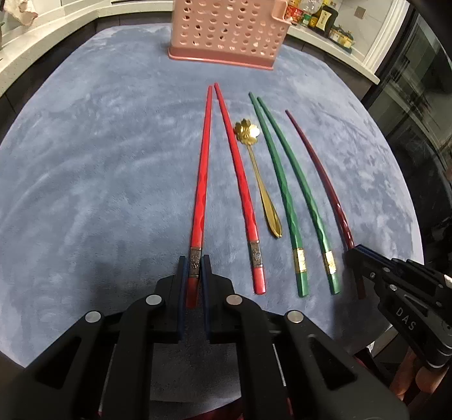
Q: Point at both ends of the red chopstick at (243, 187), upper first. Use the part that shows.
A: (215, 82) and (260, 294)
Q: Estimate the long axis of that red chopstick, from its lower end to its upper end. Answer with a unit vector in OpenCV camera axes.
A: [-0.14, -0.92, 0.36]
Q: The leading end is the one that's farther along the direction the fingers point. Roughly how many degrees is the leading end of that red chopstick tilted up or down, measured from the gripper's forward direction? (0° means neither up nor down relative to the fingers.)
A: up by 53 deg
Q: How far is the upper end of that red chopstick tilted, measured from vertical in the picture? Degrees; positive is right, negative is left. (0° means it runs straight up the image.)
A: -12
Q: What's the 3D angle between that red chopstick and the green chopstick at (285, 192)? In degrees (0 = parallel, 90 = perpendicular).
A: 2 deg
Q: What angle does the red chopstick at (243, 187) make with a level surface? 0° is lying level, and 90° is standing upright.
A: 0 deg
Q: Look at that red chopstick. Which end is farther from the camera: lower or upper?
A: upper
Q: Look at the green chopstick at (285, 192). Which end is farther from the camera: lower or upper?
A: upper
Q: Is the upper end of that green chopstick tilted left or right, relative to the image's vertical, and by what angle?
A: left by 15 deg
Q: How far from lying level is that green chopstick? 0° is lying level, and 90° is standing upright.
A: 1 deg
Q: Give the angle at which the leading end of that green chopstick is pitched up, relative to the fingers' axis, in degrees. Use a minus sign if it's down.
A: 52
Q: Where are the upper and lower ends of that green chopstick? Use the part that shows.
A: (249, 92) and (303, 296)
